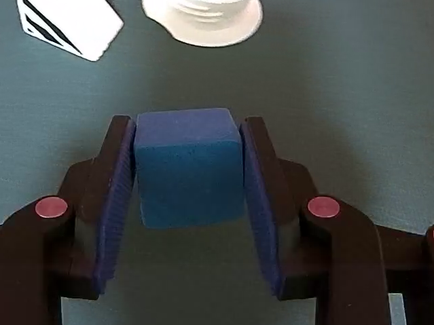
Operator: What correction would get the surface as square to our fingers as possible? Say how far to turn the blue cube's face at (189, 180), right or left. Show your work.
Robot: Normal (right, down, forward): (0.14, 0.44, -0.89)
Fingers: (-0.07, -0.58, 0.81)
Result: turn it left by 4°
